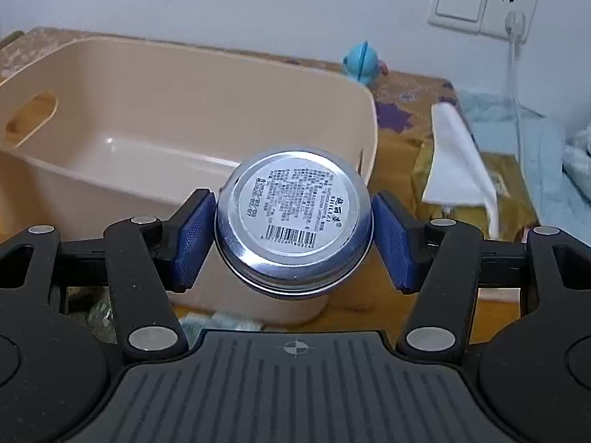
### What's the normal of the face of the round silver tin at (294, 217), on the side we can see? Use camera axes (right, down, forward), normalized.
[0.00, -0.42, -0.91]

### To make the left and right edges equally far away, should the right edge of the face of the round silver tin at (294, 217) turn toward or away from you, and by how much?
0°

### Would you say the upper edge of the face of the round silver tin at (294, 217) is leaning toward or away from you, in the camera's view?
away

